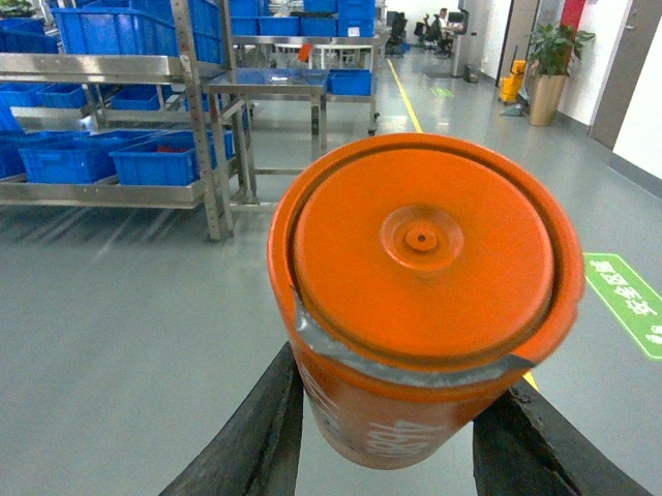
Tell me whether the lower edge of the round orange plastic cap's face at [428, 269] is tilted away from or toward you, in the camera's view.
Toward me.

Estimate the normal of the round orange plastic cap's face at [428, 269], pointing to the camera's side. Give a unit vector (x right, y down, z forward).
x=-0.04, y=-0.28, z=-0.96

